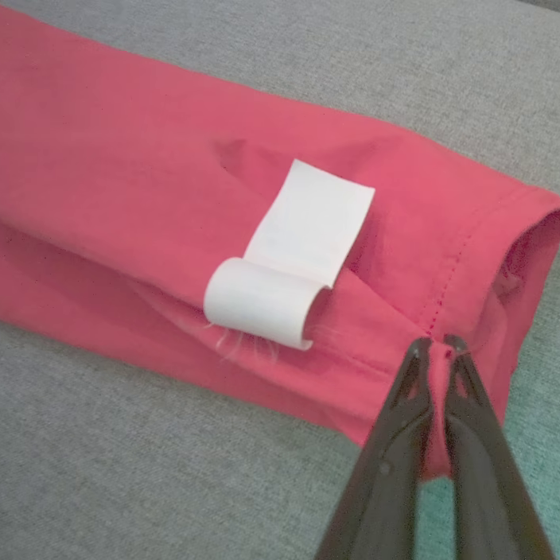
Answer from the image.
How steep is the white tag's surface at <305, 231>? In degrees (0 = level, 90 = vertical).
4°.

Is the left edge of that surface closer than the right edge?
Nope.

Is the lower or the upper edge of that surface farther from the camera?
Upper.

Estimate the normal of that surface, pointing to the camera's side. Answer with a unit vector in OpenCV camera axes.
(-0.27, -0.44, -0.86)

